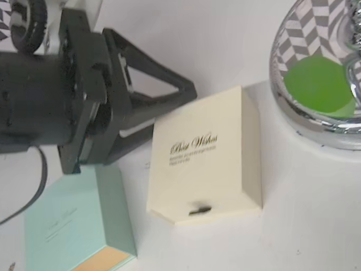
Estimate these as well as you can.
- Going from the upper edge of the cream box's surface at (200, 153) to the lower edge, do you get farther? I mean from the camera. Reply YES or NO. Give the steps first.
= Normal (right, down, forward): [-0.56, -0.44, -0.70]
Result: NO
